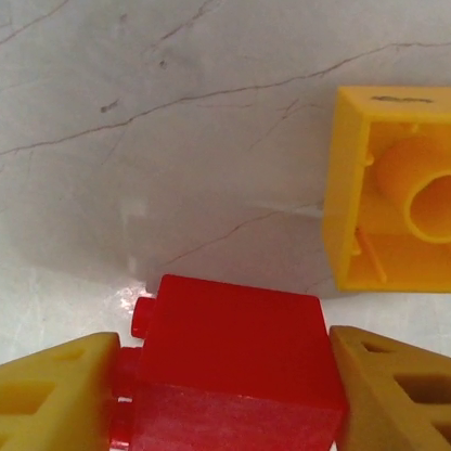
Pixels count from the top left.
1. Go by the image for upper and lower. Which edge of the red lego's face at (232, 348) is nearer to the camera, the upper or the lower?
the lower edge
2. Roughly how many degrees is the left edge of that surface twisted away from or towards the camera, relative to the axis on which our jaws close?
towards the camera by 8 degrees
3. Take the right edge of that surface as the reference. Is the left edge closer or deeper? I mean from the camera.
closer
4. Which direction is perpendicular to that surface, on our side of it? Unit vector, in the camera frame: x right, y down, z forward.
x=0.13, y=-0.86, z=-0.49
